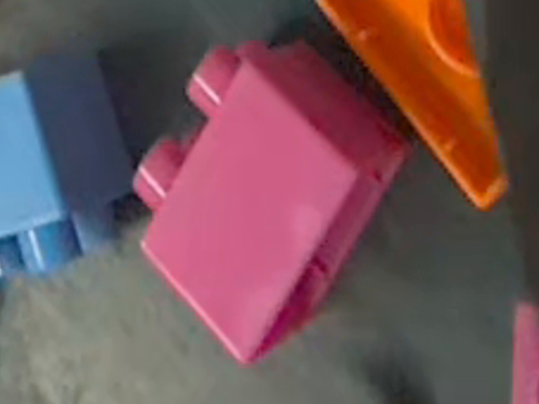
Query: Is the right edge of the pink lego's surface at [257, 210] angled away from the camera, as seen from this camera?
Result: No.
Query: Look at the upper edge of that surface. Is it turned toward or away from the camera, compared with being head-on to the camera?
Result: Toward.
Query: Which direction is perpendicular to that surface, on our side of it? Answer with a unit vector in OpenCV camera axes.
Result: (-0.28, 0.17, -0.94)
